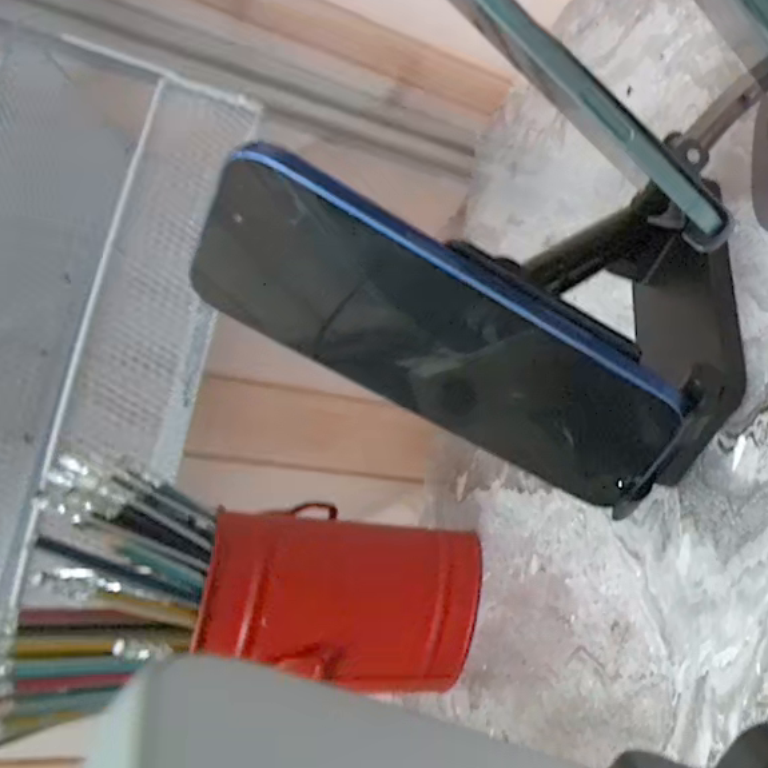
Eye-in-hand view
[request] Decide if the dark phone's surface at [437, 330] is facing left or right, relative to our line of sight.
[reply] Left
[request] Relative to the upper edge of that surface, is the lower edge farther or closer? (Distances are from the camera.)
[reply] Farther
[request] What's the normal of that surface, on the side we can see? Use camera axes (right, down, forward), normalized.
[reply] (-0.49, 0.64, -0.60)
